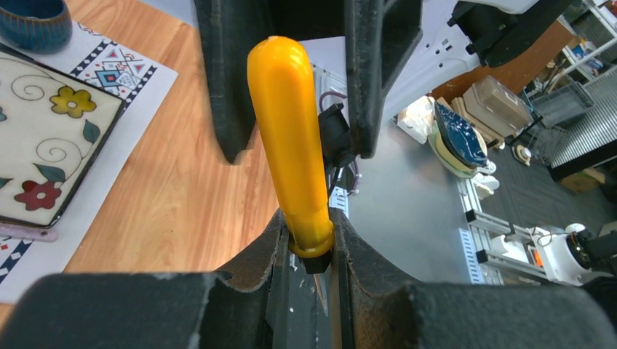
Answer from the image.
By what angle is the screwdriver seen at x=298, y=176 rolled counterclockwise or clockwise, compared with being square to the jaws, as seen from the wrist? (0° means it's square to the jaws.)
7° CCW.
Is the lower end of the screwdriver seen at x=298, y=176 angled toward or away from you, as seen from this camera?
Away.
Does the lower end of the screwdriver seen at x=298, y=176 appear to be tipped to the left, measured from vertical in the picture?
Nope.
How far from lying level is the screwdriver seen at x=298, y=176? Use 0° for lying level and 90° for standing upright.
51°.
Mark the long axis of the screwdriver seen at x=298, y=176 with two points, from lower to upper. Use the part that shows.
x=326, y=313 and x=270, y=36
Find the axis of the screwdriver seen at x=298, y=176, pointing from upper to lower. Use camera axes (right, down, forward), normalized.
[0.12, 0.72, 0.68]
